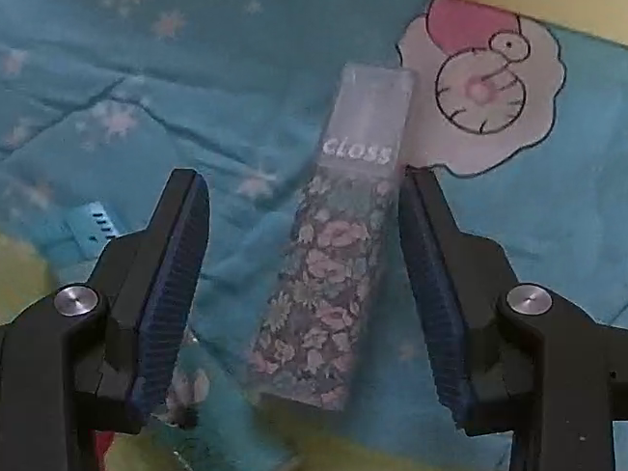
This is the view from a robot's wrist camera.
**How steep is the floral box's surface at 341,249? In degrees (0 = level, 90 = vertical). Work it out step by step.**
Normal (right, down, forward): (-0.15, -0.33, -0.93)
Up: (-0.10, -0.30, -0.95)
Result: 4°.

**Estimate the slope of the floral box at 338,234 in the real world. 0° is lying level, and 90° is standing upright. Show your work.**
Ends: lower 289,402; upper 383,64
Axis, upper to lower (right, down, forward): (-0.27, 0.92, -0.29)
Up: (-0.10, -0.30, -0.95)
Result: 1°.

